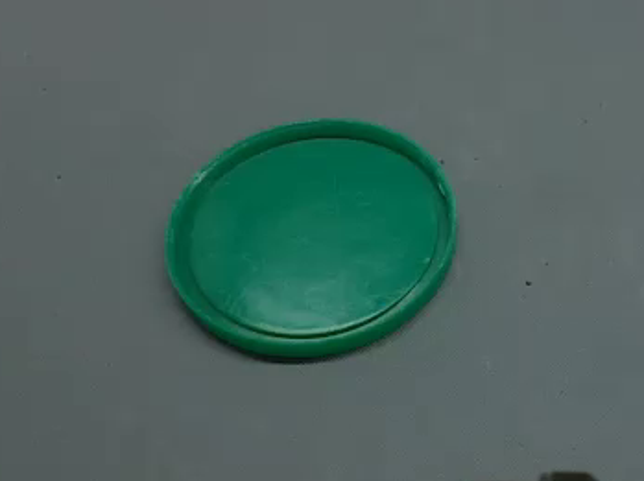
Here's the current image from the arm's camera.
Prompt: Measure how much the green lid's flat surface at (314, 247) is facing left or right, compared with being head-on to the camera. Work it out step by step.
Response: Normal (right, down, forward): (-0.17, -0.63, -0.76)
Result: left by 13°

